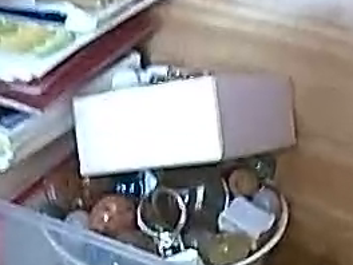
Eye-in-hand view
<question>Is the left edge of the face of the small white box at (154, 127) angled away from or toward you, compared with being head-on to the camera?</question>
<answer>Away</answer>
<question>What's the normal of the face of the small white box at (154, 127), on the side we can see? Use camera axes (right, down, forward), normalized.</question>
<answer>[-0.53, 0.14, -0.83]</answer>
